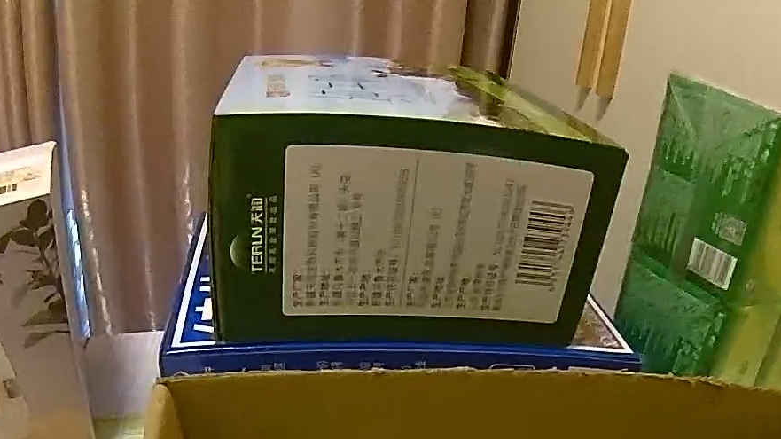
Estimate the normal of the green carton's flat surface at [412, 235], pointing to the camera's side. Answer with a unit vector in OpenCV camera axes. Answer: (0.14, 0.35, -0.93)
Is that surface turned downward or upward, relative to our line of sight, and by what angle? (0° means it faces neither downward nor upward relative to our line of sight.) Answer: 22 degrees downward
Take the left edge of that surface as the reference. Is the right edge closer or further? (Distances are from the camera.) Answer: further
